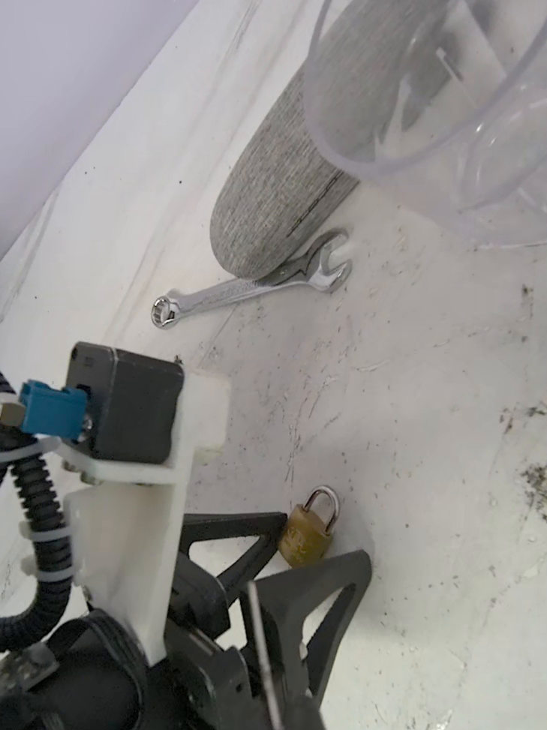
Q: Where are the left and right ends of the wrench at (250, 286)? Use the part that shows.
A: (150, 315) and (351, 257)
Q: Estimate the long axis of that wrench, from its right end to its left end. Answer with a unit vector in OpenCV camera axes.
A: [-0.71, 0.08, 0.70]
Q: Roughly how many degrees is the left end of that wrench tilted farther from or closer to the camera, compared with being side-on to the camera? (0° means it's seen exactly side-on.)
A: 48° farther from the camera.
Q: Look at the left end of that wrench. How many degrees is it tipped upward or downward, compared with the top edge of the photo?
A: 16° downward.
